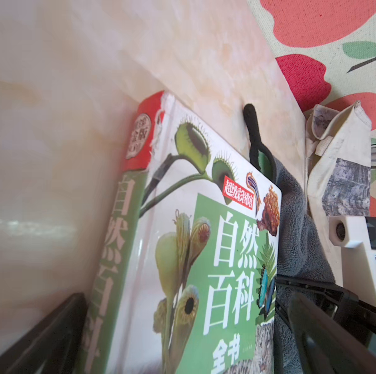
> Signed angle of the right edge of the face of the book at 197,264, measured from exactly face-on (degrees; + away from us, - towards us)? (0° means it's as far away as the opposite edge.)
51
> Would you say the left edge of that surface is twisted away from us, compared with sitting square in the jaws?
no
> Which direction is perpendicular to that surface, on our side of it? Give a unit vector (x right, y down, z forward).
x=0.73, y=-0.03, z=-0.68
